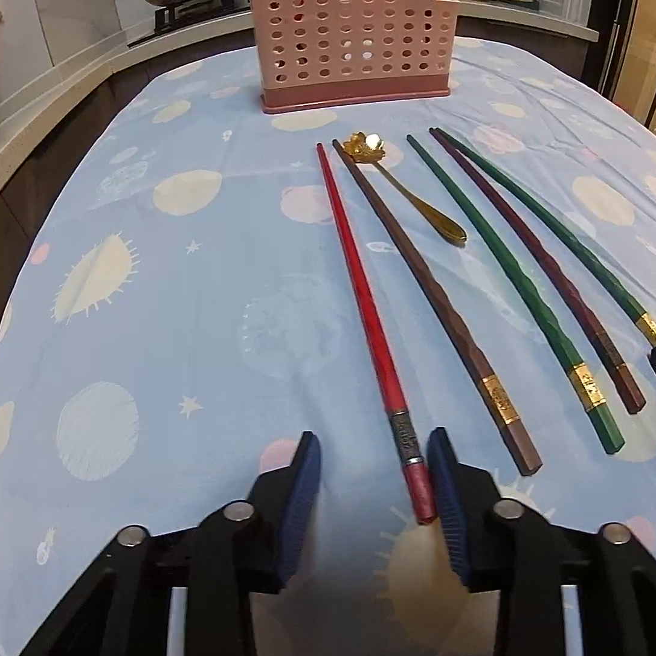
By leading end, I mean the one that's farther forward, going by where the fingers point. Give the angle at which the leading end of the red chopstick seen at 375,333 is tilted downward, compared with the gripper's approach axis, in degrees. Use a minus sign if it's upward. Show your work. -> Ends: upper 318,144; lower 430,524
Axis, lower to upper (right, down, forward): (-0.17, -0.80, 0.57)
Fingers: (0.10, -0.22, 0.97)
Result: -43
